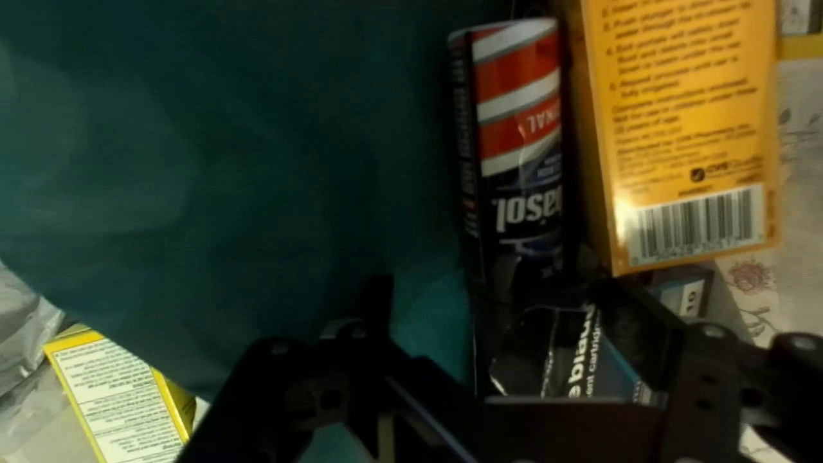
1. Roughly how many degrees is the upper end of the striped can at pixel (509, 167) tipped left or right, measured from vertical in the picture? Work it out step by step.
Ends: upper (503, 22); lower (516, 301)
Result: 3 degrees left
